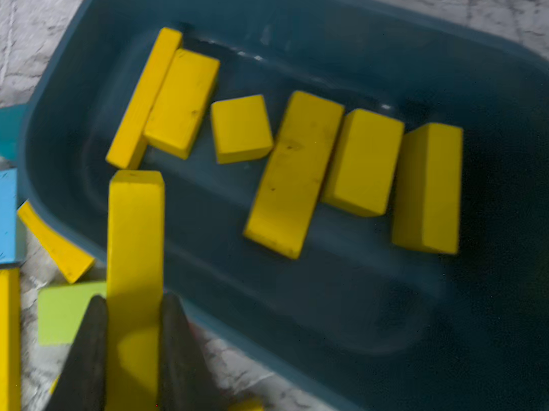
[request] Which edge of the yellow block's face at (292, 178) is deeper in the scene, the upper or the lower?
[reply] Upper.
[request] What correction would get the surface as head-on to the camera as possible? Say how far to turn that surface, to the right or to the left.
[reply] Turn it left by 13 degrees.
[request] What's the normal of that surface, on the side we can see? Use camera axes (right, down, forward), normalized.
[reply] (0.18, -0.09, -0.98)
